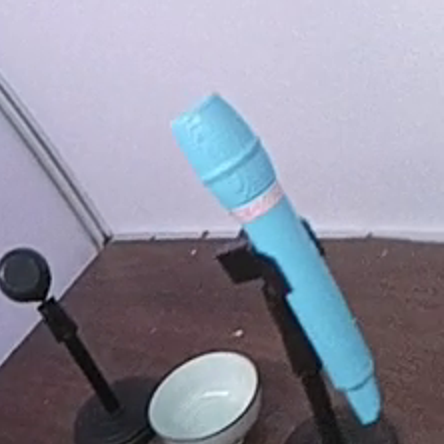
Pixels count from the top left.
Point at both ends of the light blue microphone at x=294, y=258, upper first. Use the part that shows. x=192, y=108 and x=377, y=419
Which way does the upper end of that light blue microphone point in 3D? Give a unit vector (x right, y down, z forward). (-0.55, -0.79, -0.29)
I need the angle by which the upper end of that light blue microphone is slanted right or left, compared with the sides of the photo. 31° left
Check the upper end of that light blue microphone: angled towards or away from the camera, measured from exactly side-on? Towards
